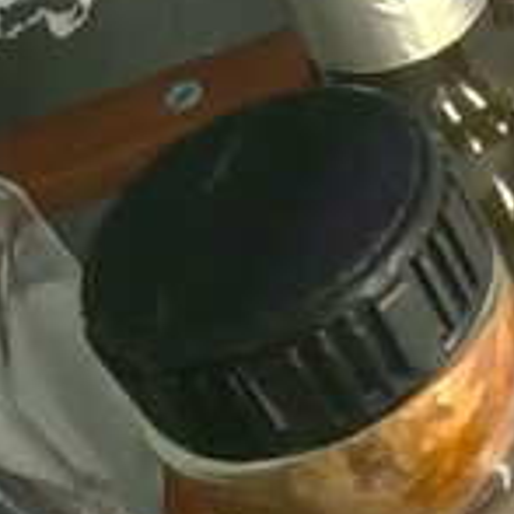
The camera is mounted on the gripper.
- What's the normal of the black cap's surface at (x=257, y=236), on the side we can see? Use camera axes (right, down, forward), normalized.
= (-0.38, -0.64, -0.67)
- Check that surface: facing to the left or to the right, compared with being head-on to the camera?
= left
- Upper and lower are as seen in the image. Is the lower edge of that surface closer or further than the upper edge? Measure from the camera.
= closer
